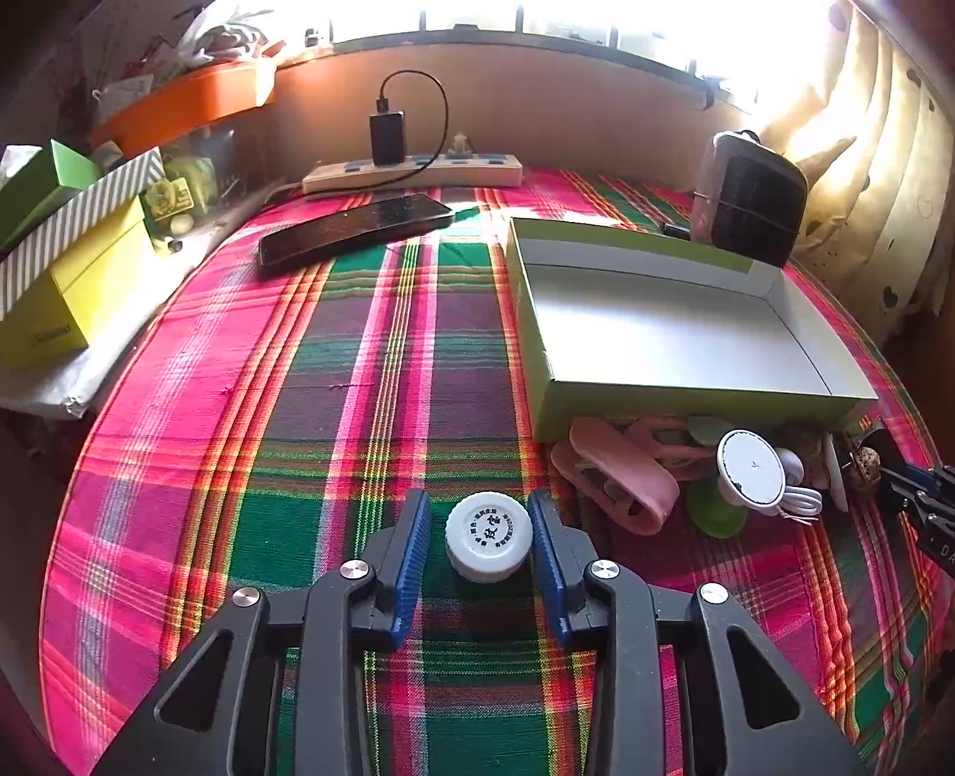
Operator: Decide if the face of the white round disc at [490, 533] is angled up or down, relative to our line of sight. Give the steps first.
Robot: Normal (right, down, forward): [-0.02, -0.59, -0.81]
Result: Up
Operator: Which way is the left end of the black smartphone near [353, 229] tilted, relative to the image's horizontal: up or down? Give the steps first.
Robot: Ends: left [257, 260]; right [453, 208]
Result: Down
